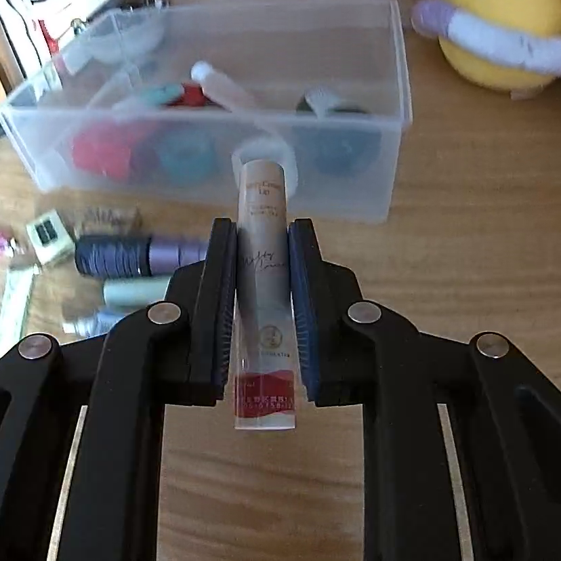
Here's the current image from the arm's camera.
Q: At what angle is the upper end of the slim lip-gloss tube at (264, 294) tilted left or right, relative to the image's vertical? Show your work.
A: Ends: upper (260, 156); lower (268, 430)
Result: 2° left
